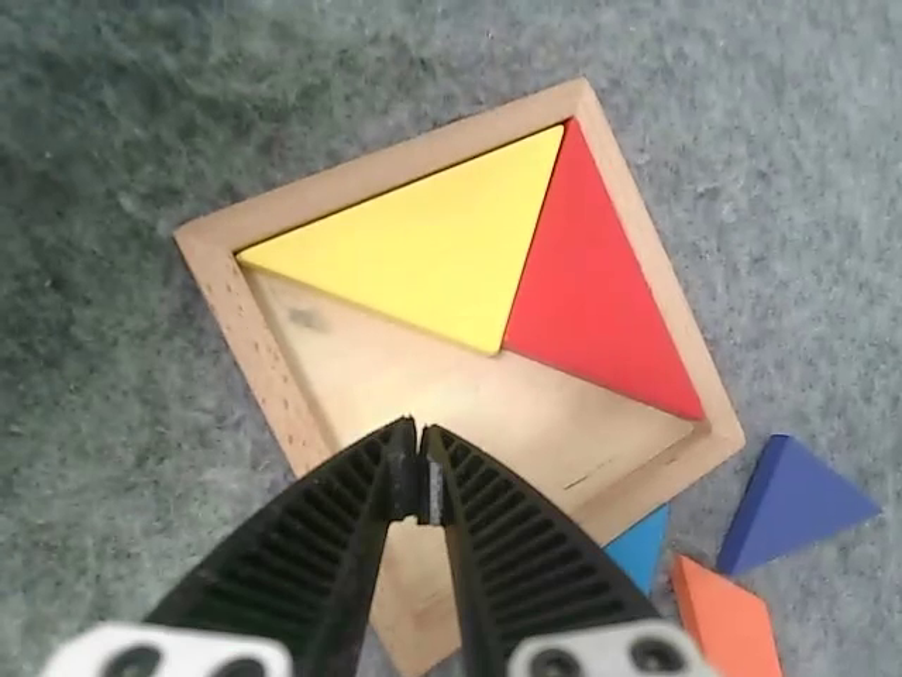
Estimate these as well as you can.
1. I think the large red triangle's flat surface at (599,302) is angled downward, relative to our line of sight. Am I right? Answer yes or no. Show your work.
Normal (right, down, forward): (0.34, -0.11, -0.93)
Result: no
